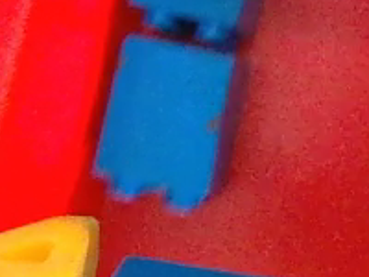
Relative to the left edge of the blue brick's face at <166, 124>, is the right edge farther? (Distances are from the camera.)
No

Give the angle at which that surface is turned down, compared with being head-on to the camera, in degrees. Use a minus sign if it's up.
2

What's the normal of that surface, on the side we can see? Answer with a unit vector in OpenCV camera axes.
(-0.22, 0.05, -0.97)

